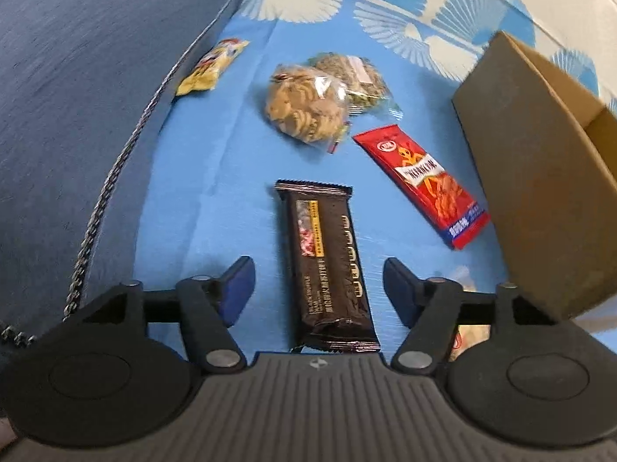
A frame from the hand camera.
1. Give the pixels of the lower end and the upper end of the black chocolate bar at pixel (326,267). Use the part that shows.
(338,359) and (315,173)
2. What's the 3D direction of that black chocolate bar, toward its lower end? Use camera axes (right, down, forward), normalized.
(0.08, 0.84, -0.53)
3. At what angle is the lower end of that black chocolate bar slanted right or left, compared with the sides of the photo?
7 degrees right
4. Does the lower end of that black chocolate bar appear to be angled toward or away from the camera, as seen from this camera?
Toward
